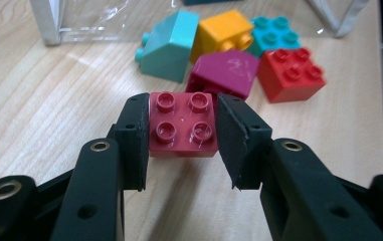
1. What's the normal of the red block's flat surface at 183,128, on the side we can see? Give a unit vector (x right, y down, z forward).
(0.08, -0.43, -0.90)
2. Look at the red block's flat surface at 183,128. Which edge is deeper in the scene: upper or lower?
upper
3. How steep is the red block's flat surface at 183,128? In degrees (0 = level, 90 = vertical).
8°
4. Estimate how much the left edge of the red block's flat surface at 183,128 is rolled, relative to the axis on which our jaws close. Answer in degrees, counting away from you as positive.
1
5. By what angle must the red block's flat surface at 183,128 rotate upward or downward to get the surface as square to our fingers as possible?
turn it 43° down
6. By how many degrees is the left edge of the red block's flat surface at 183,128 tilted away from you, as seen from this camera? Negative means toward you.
-3
